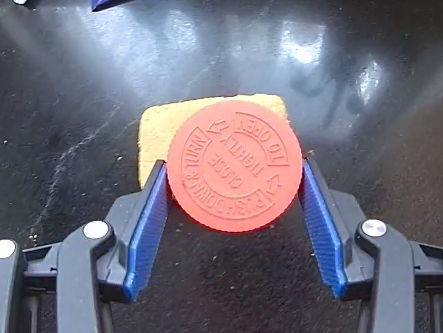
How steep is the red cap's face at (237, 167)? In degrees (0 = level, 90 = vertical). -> 6°
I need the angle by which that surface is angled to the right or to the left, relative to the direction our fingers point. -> left by 2°
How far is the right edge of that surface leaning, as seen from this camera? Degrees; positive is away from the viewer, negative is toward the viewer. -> -1
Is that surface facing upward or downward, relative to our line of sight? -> up
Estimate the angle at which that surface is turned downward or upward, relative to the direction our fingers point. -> up by 38°
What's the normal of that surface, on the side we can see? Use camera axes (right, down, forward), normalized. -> [-0.06, -0.17, -0.98]
